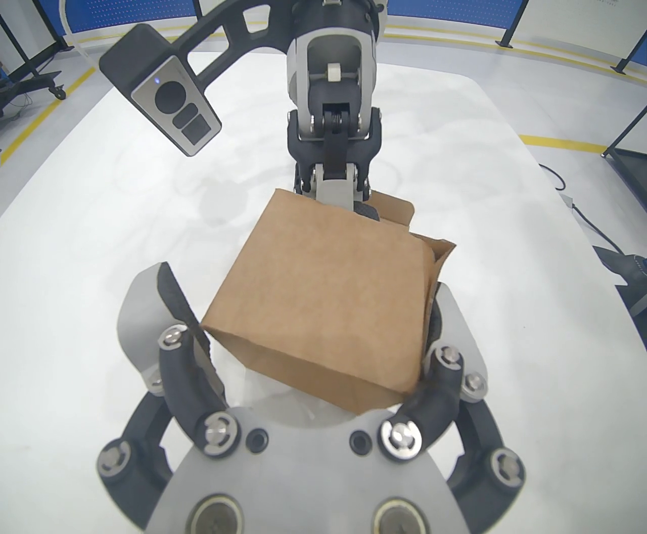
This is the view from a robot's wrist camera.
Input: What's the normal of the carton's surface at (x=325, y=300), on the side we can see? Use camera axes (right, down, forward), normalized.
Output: (0.08, -0.53, -0.85)
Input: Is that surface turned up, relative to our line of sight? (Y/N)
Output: Y
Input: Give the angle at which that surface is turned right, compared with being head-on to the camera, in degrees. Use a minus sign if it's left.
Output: 6
